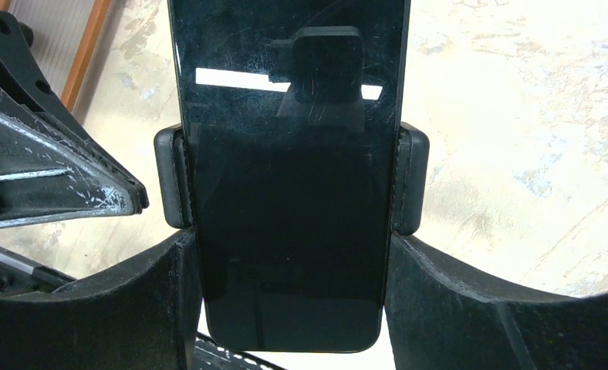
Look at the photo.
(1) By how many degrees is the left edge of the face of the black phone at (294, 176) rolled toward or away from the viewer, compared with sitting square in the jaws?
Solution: 2° away from the viewer.
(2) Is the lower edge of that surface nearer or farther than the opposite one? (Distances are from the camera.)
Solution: Farther.
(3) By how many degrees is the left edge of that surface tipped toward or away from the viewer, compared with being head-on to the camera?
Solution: 2° away from the viewer.
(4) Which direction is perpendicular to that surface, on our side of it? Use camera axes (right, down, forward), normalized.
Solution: (-0.01, 0.28, -0.96)
